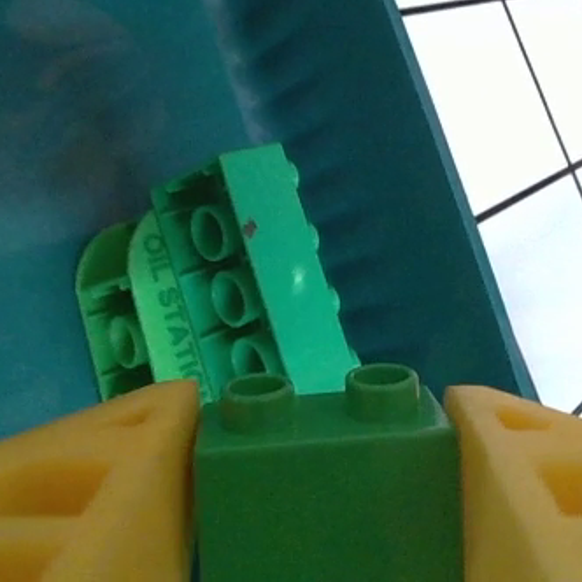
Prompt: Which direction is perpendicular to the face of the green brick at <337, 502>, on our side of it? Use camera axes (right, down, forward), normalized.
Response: x=0.07, y=0.09, z=-0.99

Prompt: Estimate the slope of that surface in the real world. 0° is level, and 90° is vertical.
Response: 36°

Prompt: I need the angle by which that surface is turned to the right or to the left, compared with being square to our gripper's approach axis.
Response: 7° to the right

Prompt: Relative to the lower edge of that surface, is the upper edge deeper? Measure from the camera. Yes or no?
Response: No

